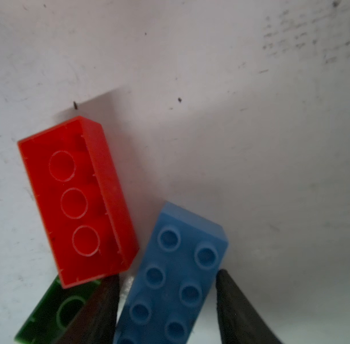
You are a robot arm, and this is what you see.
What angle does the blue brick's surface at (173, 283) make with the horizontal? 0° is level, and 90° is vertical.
3 degrees
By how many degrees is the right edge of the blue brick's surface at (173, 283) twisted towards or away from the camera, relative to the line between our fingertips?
6 degrees towards
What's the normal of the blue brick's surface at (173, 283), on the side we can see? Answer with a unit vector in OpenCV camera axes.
x=-0.07, y=0.02, z=-1.00
